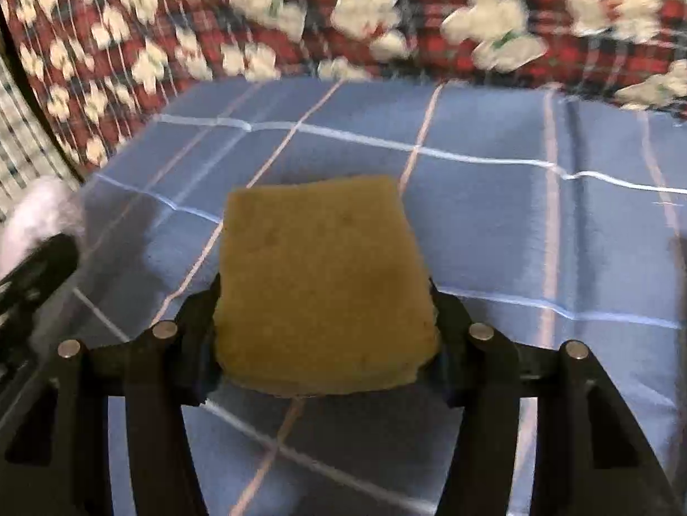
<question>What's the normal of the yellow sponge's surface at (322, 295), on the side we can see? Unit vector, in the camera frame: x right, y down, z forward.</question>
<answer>(-0.02, -0.50, -0.86)</answer>
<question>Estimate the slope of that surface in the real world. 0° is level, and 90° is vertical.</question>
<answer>9 degrees.</answer>
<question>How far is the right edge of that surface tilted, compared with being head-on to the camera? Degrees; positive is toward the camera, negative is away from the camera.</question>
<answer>4</answer>
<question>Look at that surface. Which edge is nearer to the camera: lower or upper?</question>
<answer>Lower.</answer>
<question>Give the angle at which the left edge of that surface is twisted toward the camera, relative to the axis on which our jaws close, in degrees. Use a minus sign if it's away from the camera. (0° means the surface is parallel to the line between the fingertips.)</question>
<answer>-4</answer>
